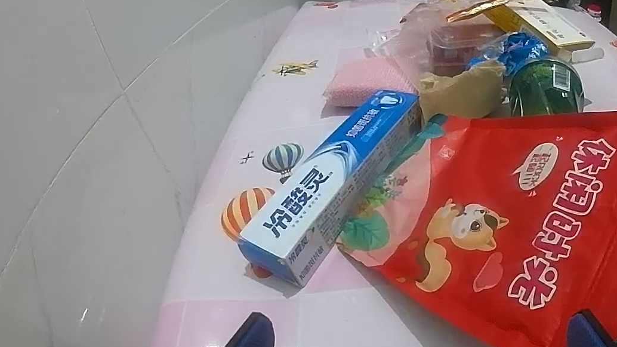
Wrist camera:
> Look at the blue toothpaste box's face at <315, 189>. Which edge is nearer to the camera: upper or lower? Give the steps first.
Normal (right, down, forward): x=-0.25, y=-0.72, z=-0.64
Result: Lower.
